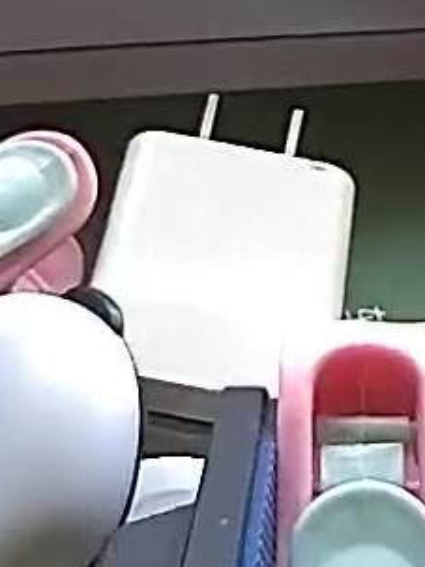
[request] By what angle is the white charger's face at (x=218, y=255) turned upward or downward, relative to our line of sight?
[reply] 36 degrees up.
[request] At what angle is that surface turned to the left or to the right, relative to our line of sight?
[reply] 8 degrees right.
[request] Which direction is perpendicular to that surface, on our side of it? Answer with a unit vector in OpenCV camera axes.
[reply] (0.11, -0.57, -0.81)
